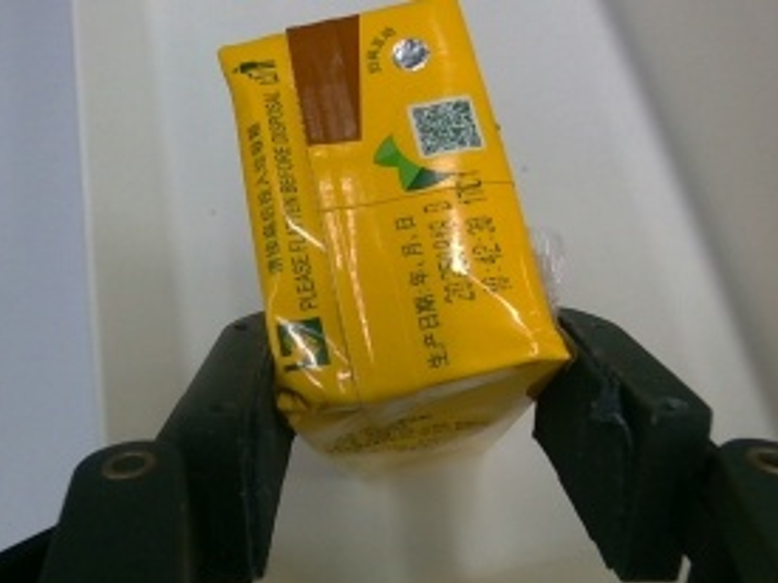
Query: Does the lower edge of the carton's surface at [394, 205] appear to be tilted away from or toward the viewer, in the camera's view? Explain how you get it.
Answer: Normal (right, down, forward): x=-0.11, y=-0.31, z=-0.94
Result: toward the viewer
